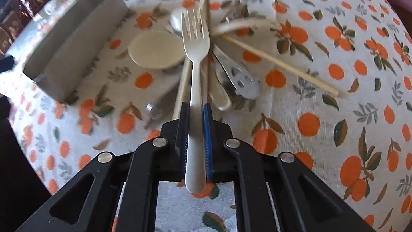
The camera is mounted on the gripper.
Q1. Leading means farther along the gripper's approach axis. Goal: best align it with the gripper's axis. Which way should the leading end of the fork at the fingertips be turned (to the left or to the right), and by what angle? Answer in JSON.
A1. {"turn": "left", "degrees": 1}

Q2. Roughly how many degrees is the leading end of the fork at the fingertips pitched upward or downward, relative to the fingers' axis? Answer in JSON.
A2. {"direction": "up", "degrees": 35}

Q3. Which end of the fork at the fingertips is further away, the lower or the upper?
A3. upper

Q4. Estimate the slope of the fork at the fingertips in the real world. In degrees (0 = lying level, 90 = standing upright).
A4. 1 deg

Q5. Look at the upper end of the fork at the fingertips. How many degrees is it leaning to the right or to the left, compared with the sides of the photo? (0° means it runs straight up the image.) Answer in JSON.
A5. {"direction": "right", "degrees": 1}

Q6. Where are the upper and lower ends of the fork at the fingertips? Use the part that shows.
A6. [197, 9] and [195, 193]

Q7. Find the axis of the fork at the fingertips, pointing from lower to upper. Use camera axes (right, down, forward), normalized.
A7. x=-0.02, y=-0.92, z=0.39

